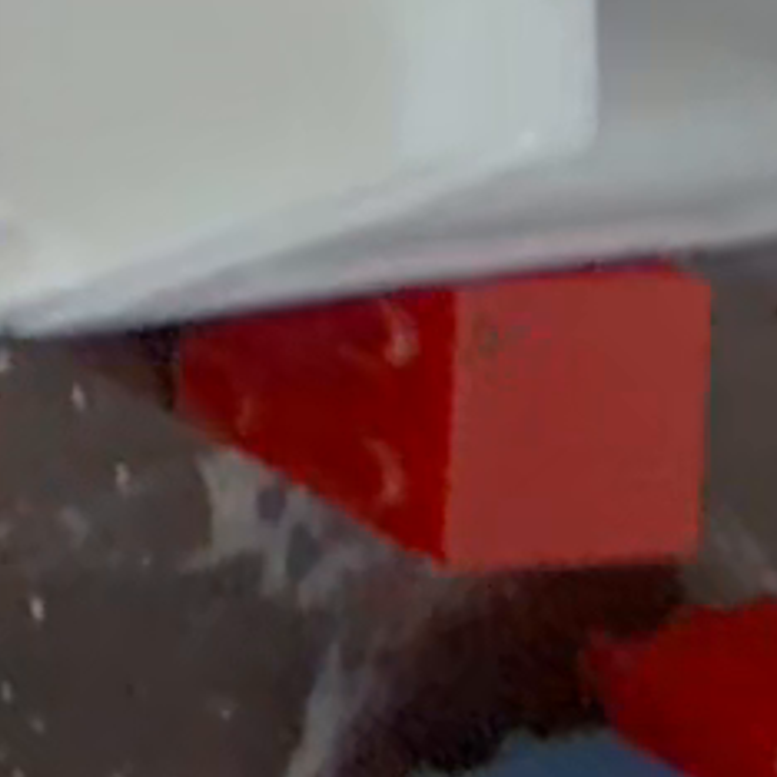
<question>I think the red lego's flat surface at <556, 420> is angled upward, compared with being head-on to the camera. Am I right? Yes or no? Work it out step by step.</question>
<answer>Normal (right, down, forward): (0.77, 0.34, -0.55)
Result: no</answer>
